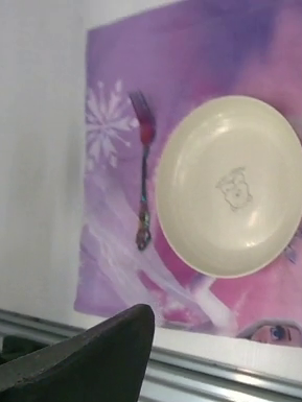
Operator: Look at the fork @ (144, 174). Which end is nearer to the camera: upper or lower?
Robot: lower
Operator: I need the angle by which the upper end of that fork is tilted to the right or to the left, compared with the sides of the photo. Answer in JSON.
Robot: {"direction": "right", "degrees": 2}
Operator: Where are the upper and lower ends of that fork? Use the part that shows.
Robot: (147, 92) and (142, 251)
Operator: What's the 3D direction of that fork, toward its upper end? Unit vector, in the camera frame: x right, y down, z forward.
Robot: x=0.04, y=-0.99, z=0.12
